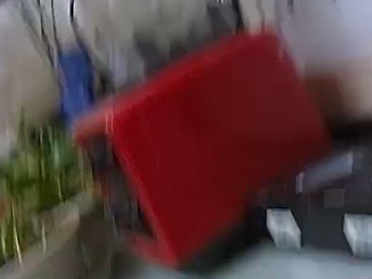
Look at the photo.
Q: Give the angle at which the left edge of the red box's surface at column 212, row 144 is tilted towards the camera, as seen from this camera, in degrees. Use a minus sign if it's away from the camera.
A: 22
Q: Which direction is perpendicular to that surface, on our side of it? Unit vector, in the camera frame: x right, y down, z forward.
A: [0.34, -0.06, -0.94]
